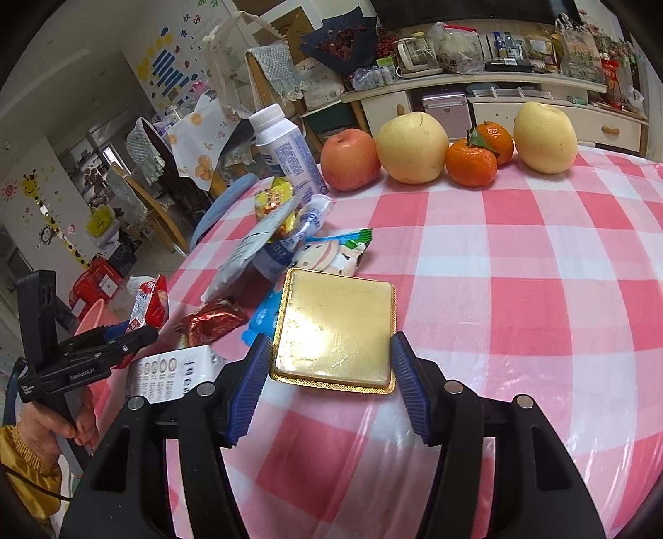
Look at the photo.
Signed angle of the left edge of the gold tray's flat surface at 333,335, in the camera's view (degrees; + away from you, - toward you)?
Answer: -3
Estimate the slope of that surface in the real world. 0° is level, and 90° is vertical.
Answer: 30 degrees
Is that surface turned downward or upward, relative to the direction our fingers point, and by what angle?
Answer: 43 degrees up
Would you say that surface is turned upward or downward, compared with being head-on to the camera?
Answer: up
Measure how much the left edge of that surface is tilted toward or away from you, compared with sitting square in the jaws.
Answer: 3 degrees toward
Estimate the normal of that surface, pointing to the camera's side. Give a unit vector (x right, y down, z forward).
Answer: (0.05, -0.49, -0.87)
